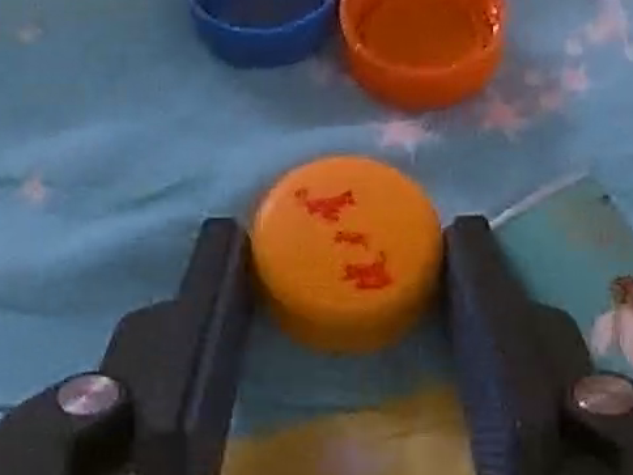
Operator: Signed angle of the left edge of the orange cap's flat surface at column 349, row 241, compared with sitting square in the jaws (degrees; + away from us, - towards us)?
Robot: 2
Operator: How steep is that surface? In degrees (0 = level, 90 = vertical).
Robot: 3°
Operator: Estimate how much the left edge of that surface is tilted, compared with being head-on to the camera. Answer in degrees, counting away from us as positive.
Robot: 1
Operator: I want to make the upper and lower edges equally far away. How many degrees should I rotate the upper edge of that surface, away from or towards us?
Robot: Turn it 28° towards us
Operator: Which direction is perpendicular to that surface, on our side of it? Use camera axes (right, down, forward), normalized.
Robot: [-0.05, -0.47, -0.88]
